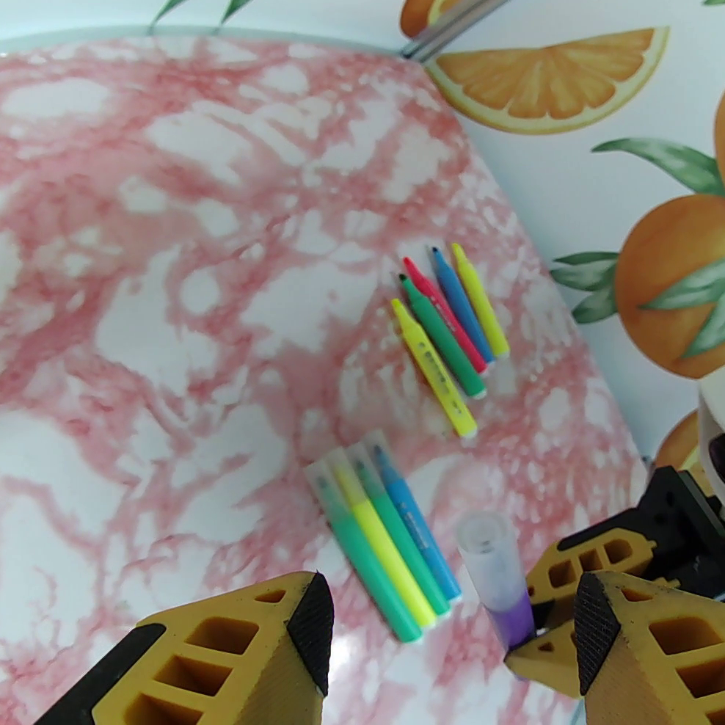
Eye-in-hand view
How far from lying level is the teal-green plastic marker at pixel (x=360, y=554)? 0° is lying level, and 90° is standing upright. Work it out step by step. Ends: upper (x=311, y=464); lower (x=413, y=641)
Axis, lower to upper (right, down, forward): [-0.43, -0.90, 0.09]
Up: [0.63, -0.33, -0.70]
Result: 2°.
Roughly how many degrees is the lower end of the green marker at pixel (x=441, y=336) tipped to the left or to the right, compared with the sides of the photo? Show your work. Ends: lower (x=481, y=398); upper (x=401, y=274)
Result: 33° right.
